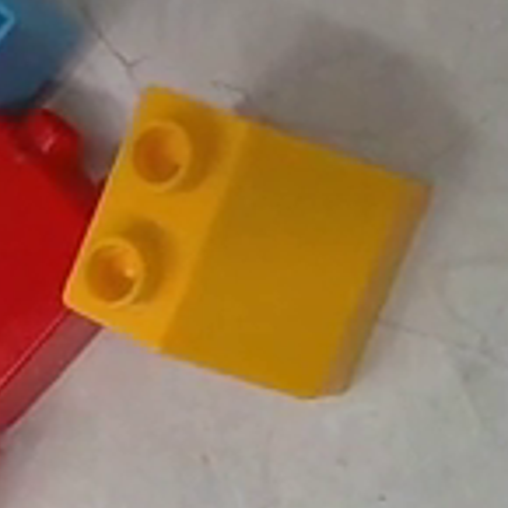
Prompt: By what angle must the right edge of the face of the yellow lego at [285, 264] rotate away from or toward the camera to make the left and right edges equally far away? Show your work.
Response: Normal (right, down, forward): [0.38, 0.24, -0.89]
Result: turn it 25° toward the camera

